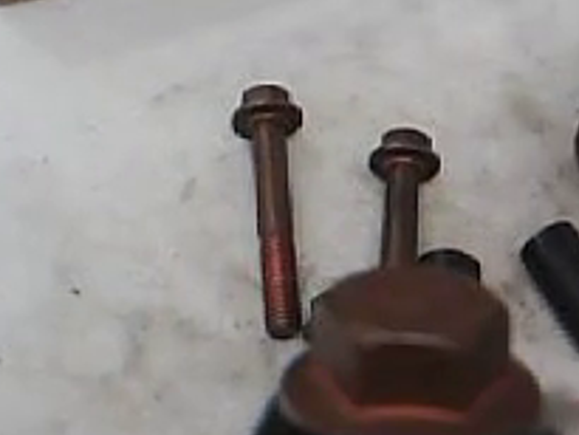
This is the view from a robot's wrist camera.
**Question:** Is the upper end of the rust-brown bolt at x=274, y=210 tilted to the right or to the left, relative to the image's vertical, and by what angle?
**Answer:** to the left by 5°

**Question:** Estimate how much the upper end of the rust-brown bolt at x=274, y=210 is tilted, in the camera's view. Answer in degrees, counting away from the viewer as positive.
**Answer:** 30

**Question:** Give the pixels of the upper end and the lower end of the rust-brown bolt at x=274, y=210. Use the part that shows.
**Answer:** x=264, y=85 and x=284, y=337

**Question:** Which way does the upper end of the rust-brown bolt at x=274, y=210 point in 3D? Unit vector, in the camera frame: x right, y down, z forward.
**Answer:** [-0.08, -0.87, 0.49]

